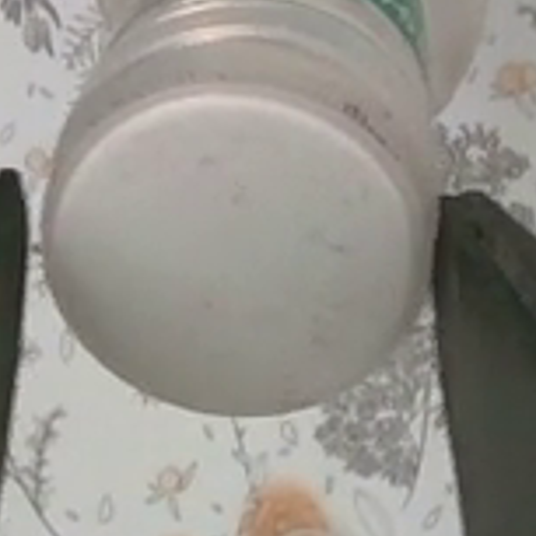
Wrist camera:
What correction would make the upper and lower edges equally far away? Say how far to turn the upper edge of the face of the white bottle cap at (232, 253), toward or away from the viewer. turn it away from the viewer by 31 degrees
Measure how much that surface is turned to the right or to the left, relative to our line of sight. left by 2 degrees
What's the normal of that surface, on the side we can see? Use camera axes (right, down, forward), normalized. (-0.01, 0.53, -0.85)
